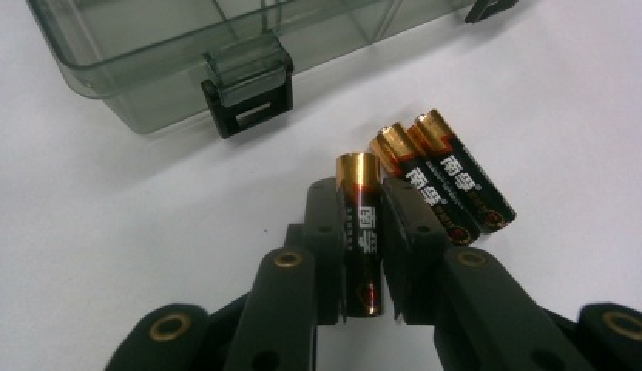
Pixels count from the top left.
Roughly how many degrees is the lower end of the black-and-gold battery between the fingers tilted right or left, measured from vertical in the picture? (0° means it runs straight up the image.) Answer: right by 4°
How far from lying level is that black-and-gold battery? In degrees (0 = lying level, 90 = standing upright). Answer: 0°
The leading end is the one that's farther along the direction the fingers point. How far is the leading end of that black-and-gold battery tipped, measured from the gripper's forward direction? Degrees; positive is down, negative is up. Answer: -59
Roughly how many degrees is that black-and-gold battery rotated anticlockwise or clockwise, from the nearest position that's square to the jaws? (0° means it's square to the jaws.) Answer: anticlockwise by 3°
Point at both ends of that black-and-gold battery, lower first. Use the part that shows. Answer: (x=367, y=316) and (x=357, y=153)
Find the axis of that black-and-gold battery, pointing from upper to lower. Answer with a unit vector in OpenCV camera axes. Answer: [0.04, 0.97, -0.24]
